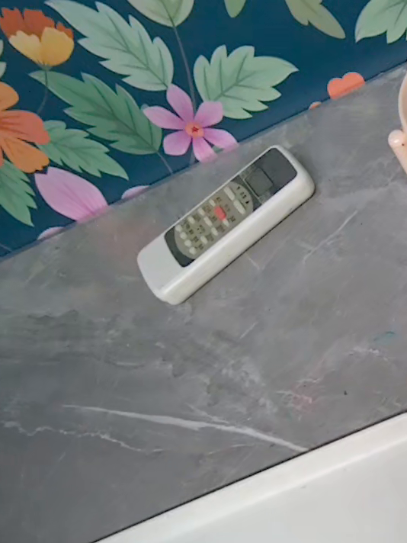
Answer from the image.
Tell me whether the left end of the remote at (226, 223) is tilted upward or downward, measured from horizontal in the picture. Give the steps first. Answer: Ends: left (147, 287); right (300, 163)
Result: Down.
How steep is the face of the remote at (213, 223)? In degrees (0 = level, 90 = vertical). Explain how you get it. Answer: Normal (right, down, forward): [-0.64, -0.56, -0.54]
Up: [-0.62, -0.58, -0.53]
Result: 2 degrees.
